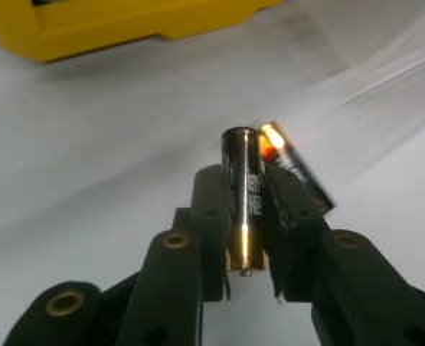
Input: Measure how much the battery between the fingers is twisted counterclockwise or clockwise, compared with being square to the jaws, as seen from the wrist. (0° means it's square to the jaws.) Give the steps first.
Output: Ends: upper (240, 127); lower (247, 276)
Axis, lower to upper (right, down, forward): x=-0.03, y=-0.98, z=0.20
Fingers: x=0.00, y=-0.30, z=0.95
Result: 2 deg CCW.
